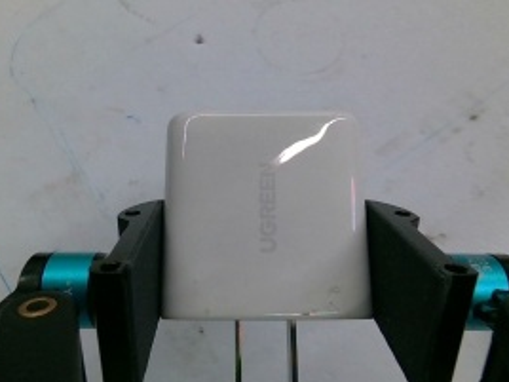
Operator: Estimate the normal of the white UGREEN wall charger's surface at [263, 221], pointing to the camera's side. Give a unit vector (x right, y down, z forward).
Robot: (0.05, -0.27, -0.96)
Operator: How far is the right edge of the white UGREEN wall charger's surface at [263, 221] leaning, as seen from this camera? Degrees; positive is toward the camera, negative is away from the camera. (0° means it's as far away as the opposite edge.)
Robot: -4
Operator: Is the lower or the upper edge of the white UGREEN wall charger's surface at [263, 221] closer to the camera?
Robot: The lower edge.
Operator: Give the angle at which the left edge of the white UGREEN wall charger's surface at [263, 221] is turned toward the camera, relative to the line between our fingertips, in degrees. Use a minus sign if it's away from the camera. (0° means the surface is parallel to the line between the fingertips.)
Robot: -1
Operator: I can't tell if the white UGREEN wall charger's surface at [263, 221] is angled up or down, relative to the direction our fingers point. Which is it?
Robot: Up.
